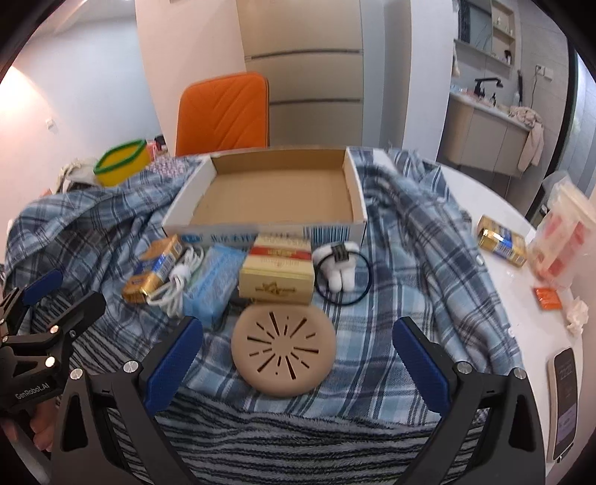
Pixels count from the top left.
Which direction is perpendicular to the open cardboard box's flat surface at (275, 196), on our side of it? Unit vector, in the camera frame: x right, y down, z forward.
[-0.06, -0.66, -0.75]
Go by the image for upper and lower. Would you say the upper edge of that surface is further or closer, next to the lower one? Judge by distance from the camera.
further
